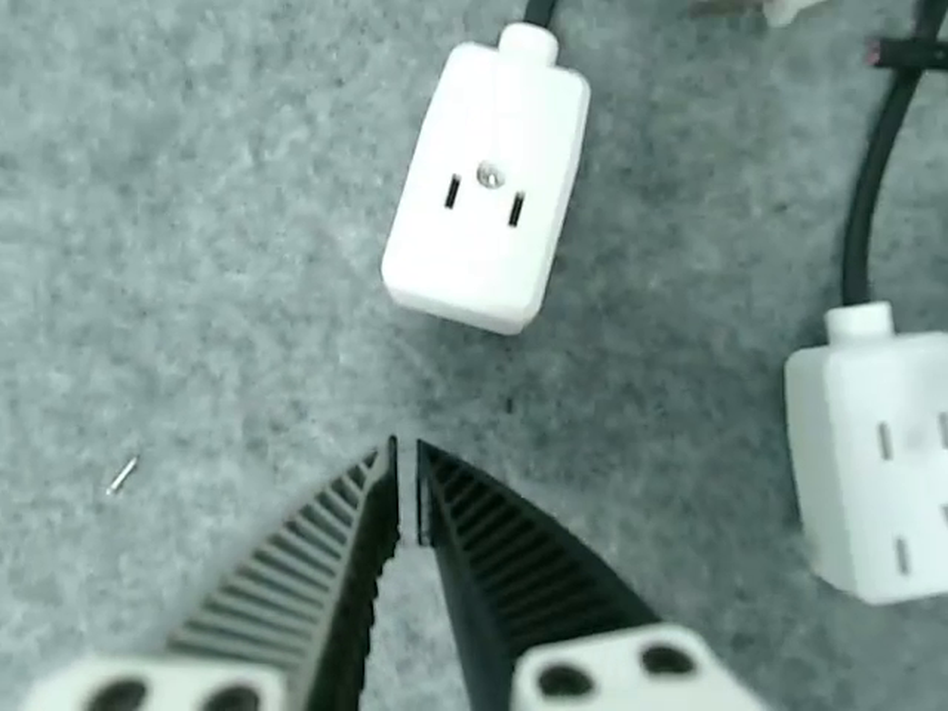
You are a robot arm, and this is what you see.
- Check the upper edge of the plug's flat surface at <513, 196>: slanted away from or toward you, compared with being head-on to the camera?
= Away.
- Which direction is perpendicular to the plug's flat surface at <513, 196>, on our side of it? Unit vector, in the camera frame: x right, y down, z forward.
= [0.06, -0.11, -0.99]
